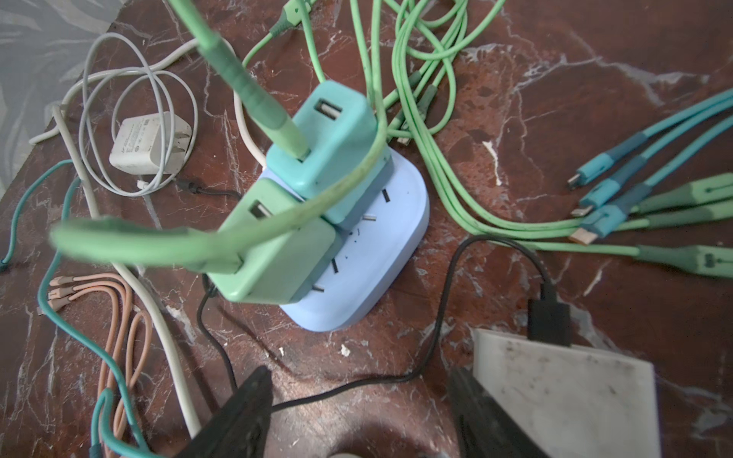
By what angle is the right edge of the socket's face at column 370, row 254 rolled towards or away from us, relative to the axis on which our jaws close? Towards by 16 degrees
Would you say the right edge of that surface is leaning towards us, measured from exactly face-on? Yes
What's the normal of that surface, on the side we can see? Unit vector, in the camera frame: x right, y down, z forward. [-0.22, -0.21, -0.95]
